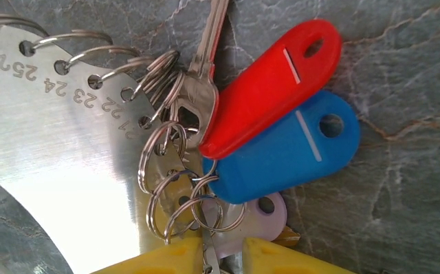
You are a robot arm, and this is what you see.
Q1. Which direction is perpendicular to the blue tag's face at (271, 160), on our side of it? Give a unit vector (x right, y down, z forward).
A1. x=-0.50, y=0.20, z=-0.84

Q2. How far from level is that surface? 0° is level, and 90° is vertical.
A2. 2 degrees

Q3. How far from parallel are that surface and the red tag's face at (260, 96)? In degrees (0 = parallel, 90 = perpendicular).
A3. 17 degrees

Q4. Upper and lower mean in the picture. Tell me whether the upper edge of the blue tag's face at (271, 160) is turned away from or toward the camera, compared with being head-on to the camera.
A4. Toward the camera

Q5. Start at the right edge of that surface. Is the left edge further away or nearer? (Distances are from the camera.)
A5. Further away

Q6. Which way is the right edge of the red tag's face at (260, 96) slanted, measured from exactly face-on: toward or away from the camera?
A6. Toward the camera

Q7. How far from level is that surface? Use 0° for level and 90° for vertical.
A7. 17 degrees

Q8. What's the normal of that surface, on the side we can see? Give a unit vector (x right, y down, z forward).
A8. x=-0.63, y=-0.06, z=-0.78

